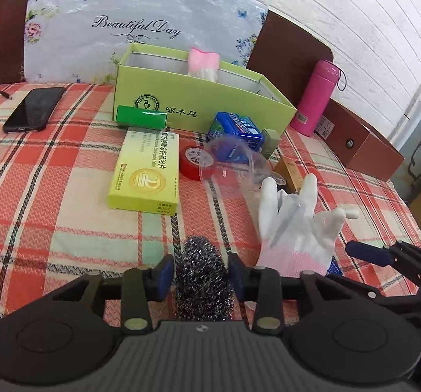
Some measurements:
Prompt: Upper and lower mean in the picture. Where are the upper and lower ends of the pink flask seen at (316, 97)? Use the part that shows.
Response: (331, 62) and (299, 132)

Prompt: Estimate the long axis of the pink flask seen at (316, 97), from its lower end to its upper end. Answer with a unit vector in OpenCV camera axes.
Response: x=0.27, y=-0.74, z=-0.62

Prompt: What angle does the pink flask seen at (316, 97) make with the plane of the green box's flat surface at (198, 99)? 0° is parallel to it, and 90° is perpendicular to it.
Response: 9°

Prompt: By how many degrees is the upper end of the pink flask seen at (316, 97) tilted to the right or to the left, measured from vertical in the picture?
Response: 24° right

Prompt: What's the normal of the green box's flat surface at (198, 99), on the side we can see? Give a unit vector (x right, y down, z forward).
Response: x=0.16, y=0.78, z=-0.60

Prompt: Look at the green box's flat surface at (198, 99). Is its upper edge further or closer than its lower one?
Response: closer

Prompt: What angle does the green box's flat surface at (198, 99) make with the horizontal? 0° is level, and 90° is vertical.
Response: 87°

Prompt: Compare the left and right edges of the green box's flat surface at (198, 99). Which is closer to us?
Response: left

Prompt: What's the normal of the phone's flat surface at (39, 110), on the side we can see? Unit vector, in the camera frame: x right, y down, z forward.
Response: x=0.33, y=-0.65, z=-0.68

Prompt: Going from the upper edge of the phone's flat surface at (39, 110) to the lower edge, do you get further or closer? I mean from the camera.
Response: closer

